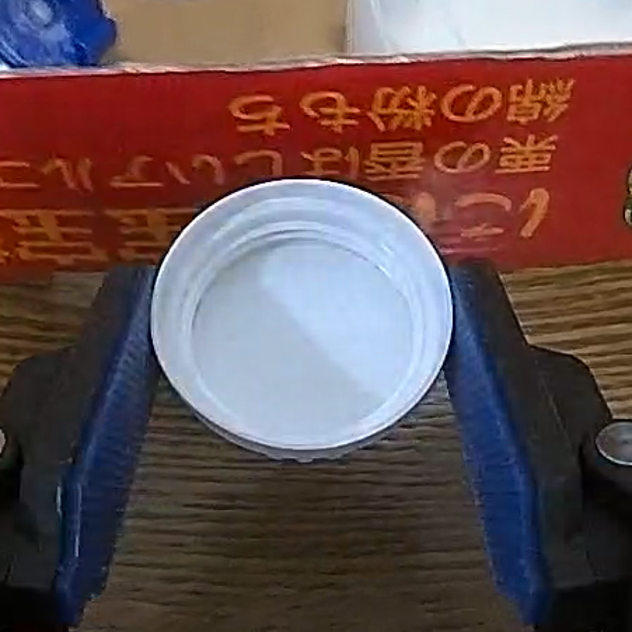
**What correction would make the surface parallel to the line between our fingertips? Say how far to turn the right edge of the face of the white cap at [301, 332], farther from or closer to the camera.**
Turn it farther from the camera by 2°

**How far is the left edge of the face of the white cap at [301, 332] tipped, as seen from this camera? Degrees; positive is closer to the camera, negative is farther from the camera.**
-1

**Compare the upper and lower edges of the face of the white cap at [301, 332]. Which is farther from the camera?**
Upper

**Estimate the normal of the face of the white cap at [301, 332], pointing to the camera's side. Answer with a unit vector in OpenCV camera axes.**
x=0.00, y=-0.34, z=-0.94

